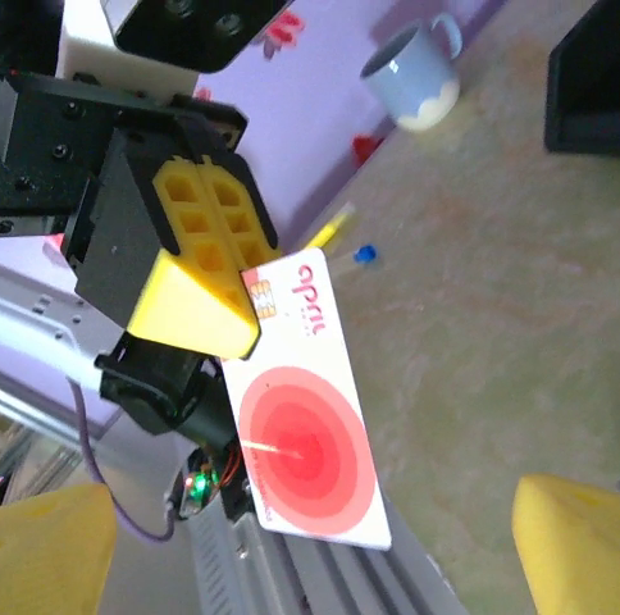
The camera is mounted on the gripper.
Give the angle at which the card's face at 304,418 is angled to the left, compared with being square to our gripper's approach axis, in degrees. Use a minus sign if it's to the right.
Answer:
40
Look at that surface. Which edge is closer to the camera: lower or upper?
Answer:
upper
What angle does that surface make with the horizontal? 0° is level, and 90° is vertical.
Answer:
46°
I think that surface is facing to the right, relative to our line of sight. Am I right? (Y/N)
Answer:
N
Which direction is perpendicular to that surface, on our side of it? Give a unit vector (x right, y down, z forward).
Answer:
x=-0.62, y=0.14, z=-0.77
